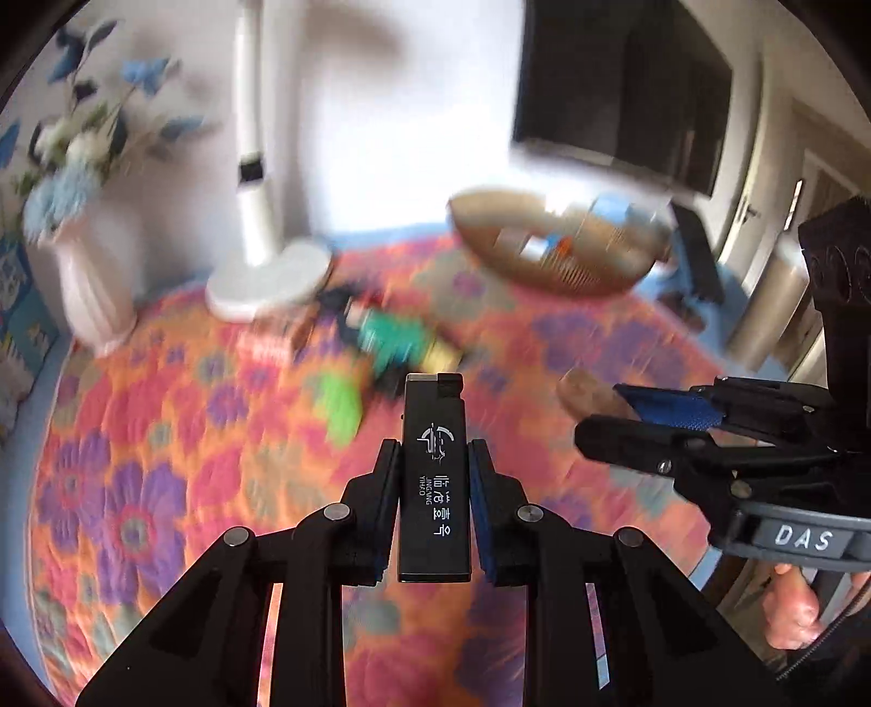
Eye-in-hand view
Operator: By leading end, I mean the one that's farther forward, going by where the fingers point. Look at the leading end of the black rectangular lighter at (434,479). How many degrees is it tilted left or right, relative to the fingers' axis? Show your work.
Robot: Ends: upper (436,373); lower (432,583)
Axis, lower to upper (right, down, forward): x=0.01, y=-0.74, z=0.67
Fingers: x=-0.02, y=-0.24, z=0.97
Result: right by 2°
